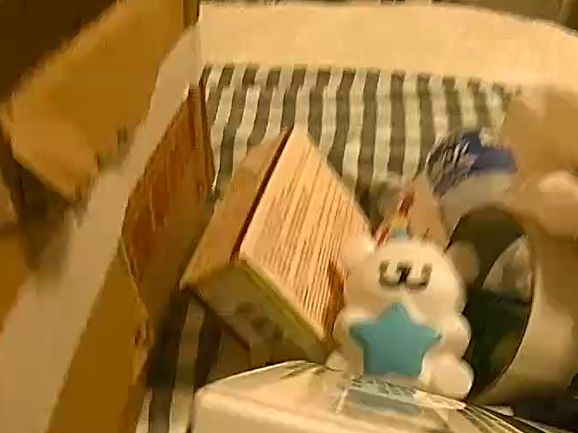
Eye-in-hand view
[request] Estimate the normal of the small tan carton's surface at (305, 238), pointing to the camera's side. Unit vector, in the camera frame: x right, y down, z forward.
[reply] x=0.66, y=-0.51, z=-0.55
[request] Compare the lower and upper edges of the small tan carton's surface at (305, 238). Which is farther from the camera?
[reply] the upper edge
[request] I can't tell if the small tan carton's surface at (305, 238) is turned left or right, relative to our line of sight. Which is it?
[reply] right
